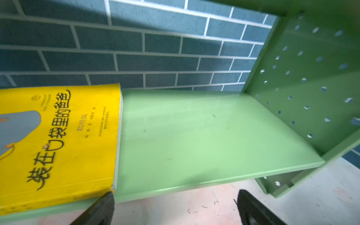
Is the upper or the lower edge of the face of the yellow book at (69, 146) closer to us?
lower
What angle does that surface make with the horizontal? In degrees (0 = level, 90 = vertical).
8 deg
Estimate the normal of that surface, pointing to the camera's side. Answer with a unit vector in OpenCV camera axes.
[0.14, -0.74, -0.65]
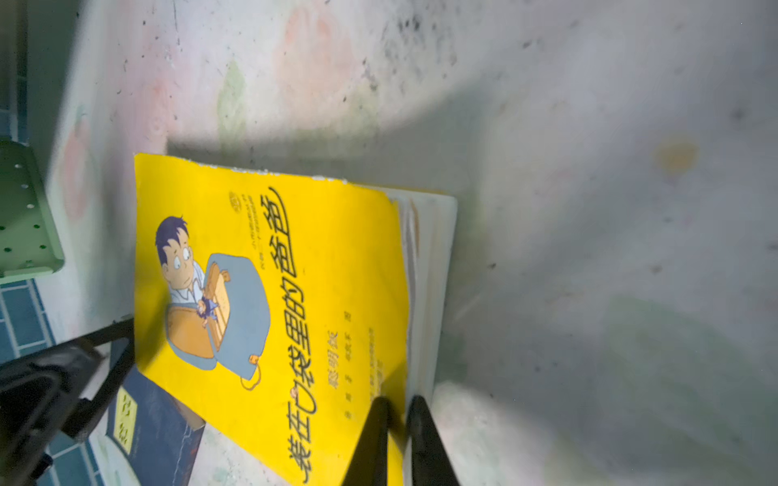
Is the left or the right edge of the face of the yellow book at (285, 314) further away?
left
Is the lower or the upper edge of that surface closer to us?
upper
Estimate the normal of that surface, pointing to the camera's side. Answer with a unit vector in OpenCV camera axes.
[-0.53, 0.11, -0.84]
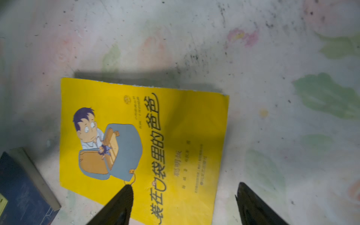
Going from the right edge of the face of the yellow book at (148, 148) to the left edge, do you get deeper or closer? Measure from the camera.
deeper
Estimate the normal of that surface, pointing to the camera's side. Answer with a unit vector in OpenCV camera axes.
[-0.32, 0.06, -0.95]
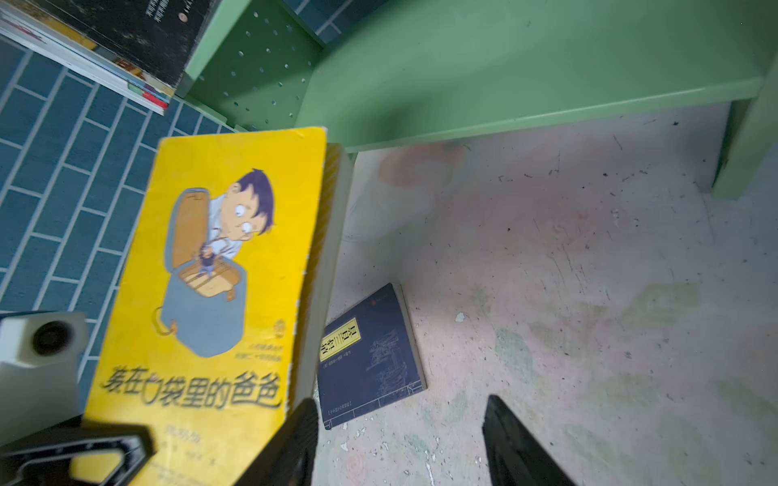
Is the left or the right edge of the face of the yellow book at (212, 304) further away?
left
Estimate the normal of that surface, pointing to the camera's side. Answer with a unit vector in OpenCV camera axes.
[-0.23, -0.23, -0.95]
